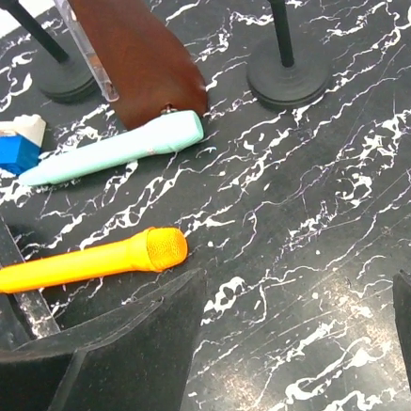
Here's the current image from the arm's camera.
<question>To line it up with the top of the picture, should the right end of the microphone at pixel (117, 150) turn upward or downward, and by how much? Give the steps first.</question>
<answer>Ends: right (200, 122); left (20, 183)
Result: turn it down by 19 deg</answer>
